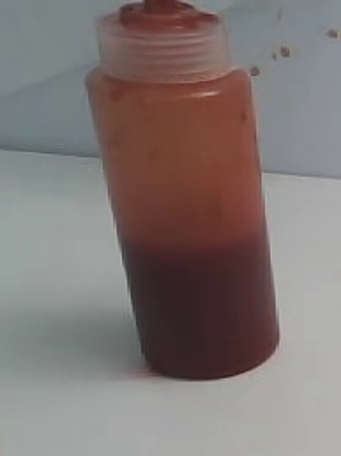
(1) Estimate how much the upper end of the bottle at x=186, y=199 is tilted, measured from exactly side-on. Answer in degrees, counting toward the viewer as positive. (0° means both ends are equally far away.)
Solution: 22
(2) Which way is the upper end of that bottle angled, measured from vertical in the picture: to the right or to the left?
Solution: to the left
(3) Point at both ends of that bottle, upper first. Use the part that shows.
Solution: x=154, y=0 and x=214, y=378
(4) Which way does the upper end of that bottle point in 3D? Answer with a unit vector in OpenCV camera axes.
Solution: x=-0.11, y=-0.92, z=-0.38
